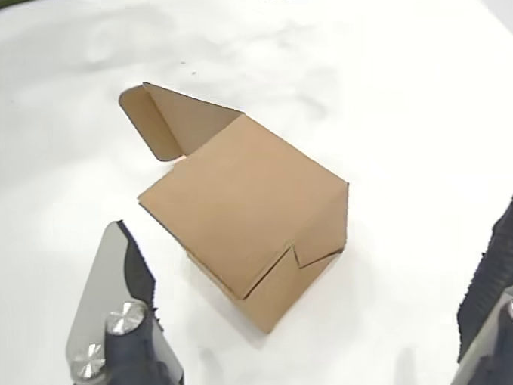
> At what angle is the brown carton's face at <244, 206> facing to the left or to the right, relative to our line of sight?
To the left by 14 degrees.
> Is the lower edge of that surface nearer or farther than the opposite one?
Nearer.
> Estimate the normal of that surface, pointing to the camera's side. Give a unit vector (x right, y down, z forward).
[-0.18, -0.49, -0.85]
